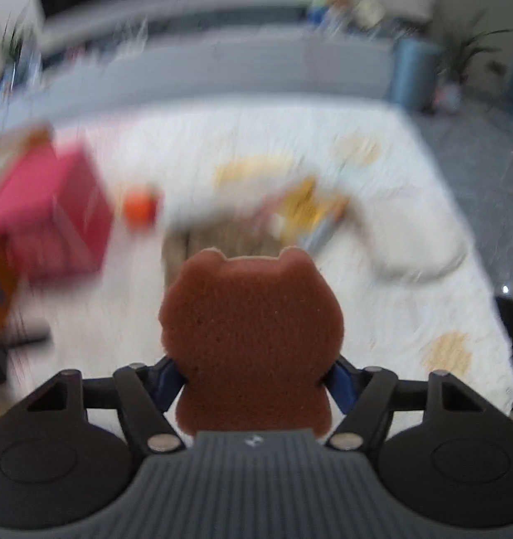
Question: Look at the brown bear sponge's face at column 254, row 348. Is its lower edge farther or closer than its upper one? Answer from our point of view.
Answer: farther

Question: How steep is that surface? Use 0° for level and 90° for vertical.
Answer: 40°

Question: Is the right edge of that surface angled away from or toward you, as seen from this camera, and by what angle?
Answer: 0°

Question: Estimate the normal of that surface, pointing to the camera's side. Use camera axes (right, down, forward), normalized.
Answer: [0.01, 0.07, -1.00]

